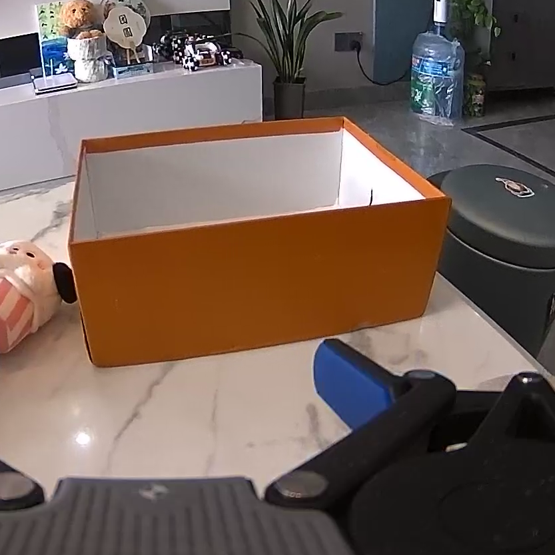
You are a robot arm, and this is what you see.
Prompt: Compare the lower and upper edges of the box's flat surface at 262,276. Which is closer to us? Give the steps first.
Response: Normal (right, down, forward): x=0.29, y=0.57, z=-0.77
Result: Upper.

